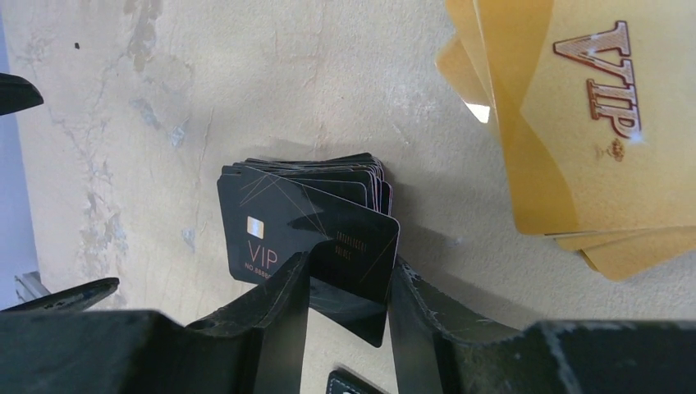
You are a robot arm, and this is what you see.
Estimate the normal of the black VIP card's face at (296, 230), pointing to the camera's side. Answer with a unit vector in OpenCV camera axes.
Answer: (-0.60, 0.14, -0.79)
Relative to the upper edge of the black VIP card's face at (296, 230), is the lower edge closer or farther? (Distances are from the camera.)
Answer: farther
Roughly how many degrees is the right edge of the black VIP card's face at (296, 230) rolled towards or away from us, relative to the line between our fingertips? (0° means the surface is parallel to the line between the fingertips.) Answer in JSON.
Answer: {"direction": "towards", "degrees": 36}
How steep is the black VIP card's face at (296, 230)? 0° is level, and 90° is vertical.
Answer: 3 degrees
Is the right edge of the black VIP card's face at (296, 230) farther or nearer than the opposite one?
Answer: nearer
